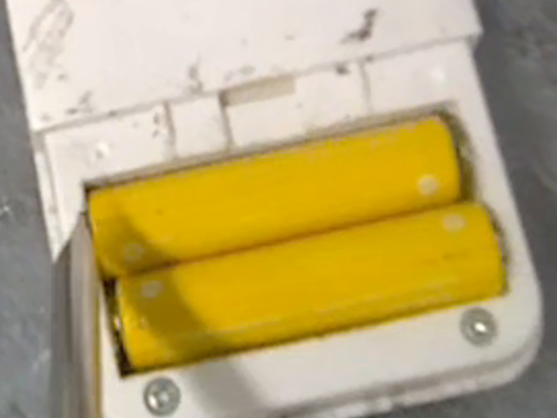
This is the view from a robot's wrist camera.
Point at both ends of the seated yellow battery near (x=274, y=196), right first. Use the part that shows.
(x=460, y=155) and (x=93, y=236)
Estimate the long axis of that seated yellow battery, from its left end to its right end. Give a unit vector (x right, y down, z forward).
x=0.97, y=-0.21, z=0.11
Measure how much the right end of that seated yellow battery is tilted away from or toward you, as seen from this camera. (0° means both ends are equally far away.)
6 degrees away
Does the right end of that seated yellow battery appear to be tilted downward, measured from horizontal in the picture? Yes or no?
no
